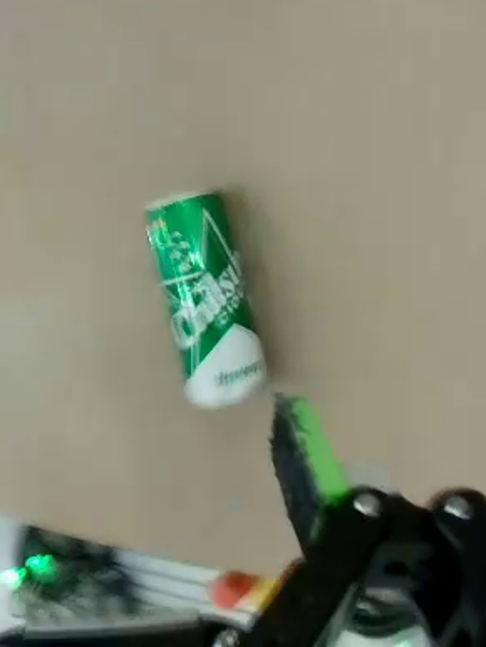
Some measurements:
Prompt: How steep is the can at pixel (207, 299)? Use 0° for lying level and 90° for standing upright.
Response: 1°.

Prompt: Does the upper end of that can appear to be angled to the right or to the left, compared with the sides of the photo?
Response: Left.

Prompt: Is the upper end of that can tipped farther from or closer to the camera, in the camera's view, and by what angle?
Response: 1° closer.

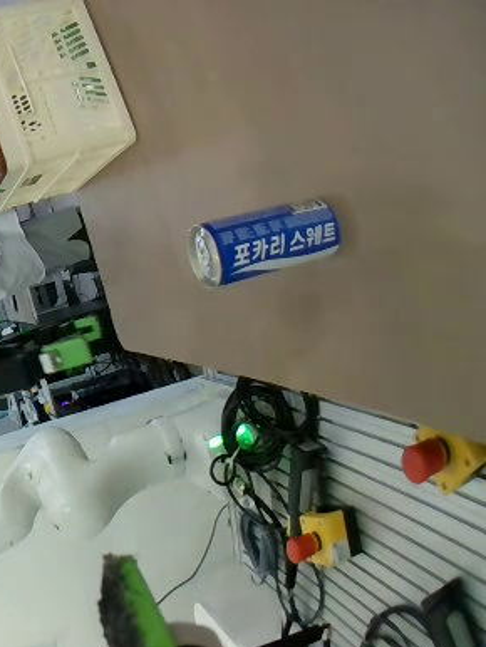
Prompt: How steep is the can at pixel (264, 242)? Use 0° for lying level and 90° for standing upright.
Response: 89°.

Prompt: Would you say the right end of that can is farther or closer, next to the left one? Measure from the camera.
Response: Farther.

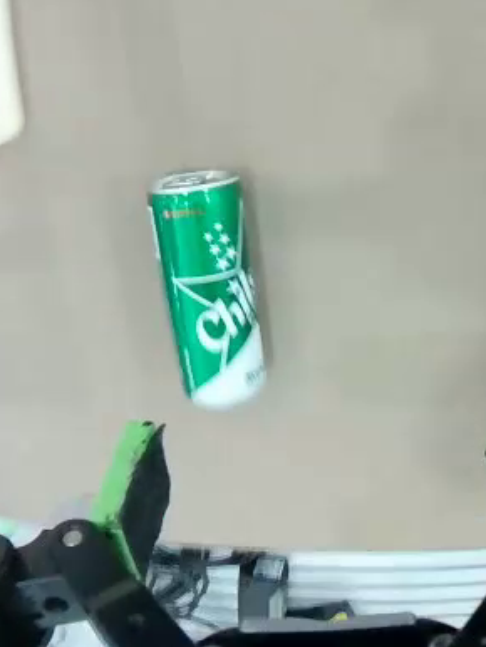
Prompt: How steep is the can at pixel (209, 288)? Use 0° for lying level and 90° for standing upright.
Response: 1°.

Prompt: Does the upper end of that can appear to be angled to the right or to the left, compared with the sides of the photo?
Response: Left.

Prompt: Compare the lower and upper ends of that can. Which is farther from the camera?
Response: Lower.

